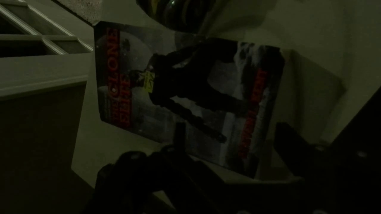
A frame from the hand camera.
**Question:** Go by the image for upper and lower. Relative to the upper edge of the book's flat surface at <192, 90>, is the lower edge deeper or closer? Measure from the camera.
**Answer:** Deeper

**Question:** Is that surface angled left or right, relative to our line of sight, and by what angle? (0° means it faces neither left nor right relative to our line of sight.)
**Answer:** Left by 26 degrees

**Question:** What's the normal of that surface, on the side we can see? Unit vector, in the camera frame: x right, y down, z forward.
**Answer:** (-0.43, 0.28, -0.86)

